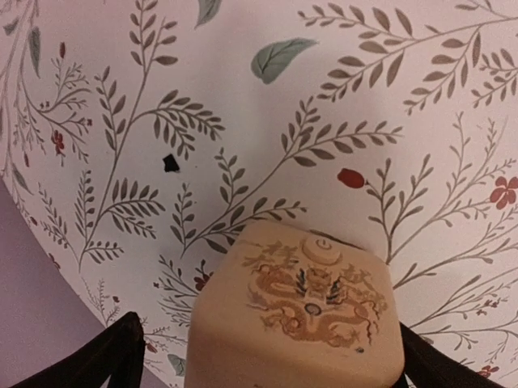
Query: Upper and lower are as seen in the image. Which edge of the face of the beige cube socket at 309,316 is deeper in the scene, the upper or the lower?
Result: Upper.
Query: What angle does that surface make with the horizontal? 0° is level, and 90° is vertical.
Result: 84°.
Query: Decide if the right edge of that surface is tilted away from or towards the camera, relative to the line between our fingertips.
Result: Away.
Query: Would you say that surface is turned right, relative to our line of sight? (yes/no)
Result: Yes.
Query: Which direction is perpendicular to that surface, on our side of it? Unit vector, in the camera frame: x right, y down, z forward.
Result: x=0.23, y=-0.83, z=-0.51
